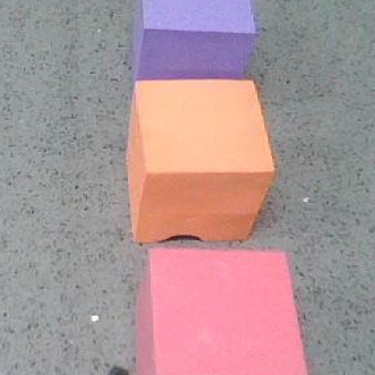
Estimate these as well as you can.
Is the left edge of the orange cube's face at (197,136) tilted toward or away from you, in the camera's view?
toward

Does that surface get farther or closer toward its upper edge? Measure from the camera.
farther

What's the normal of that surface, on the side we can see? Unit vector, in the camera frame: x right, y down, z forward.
x=0.14, y=-0.61, z=-0.78

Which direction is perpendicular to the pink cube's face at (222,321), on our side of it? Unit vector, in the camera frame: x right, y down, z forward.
x=0.15, y=-0.62, z=-0.77

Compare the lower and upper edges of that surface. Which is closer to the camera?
lower

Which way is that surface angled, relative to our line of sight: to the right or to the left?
right

